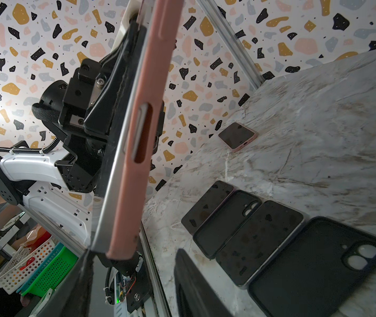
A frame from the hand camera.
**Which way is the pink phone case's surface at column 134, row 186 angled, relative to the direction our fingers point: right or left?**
right

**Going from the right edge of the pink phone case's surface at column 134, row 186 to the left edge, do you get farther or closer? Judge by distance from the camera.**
closer

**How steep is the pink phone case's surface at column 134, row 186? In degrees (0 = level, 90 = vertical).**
85°

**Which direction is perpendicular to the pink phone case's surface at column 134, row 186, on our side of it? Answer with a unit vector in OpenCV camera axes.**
(0.56, 0.10, -0.82)

